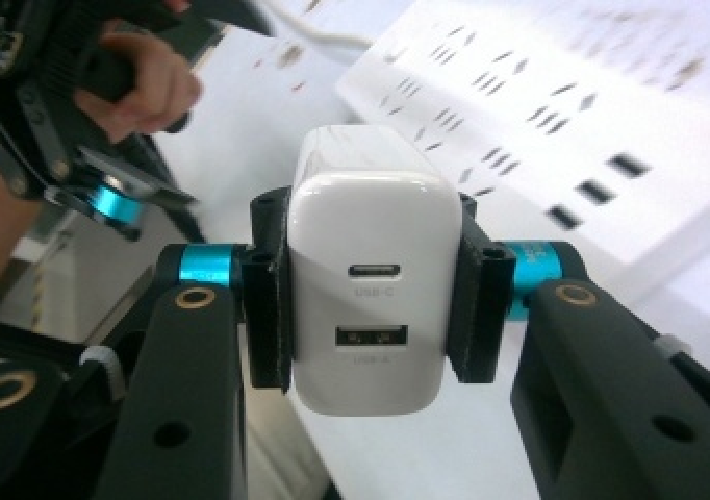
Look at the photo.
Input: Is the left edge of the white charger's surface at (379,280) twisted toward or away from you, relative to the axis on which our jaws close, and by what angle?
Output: toward me by 1 degree
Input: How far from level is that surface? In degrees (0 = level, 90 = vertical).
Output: 64 degrees
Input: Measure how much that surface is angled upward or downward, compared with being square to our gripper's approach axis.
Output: downward by 7 degrees
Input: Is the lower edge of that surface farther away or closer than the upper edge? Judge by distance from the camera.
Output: farther away
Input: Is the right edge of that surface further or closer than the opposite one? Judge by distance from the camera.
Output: further
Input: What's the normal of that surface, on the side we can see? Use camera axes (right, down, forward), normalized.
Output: x=0.09, y=0.42, z=-0.91
